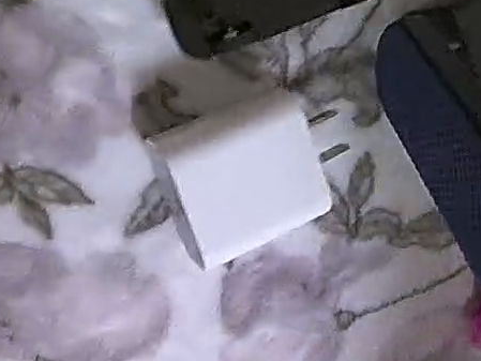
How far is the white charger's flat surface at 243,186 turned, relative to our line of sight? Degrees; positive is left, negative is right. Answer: -20
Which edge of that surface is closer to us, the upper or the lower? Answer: The upper edge
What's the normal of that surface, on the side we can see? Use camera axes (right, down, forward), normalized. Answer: (0.33, 0.17, -0.93)
